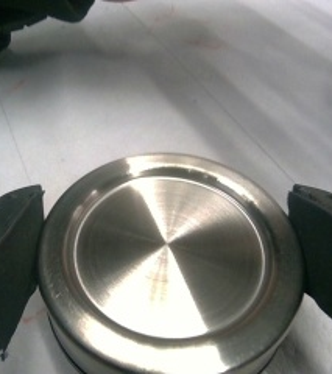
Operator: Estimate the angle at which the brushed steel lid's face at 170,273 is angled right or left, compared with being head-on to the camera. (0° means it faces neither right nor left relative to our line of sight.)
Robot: right by 5°
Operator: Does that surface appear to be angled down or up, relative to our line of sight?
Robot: up
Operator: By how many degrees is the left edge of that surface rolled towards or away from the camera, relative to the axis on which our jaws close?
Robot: away by 1°
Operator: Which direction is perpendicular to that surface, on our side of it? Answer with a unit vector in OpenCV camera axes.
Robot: (0.06, -0.63, -0.78)
